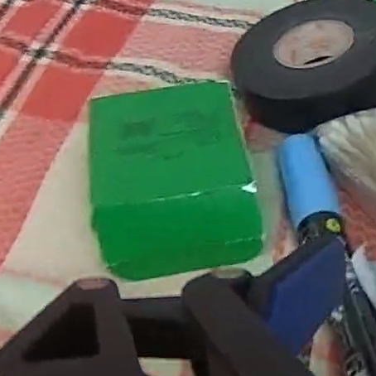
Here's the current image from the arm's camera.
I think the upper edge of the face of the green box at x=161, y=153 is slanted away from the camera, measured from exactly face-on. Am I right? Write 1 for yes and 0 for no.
1
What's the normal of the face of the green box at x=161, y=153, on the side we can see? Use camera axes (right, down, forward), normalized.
x=-0.11, y=-0.68, z=-0.72
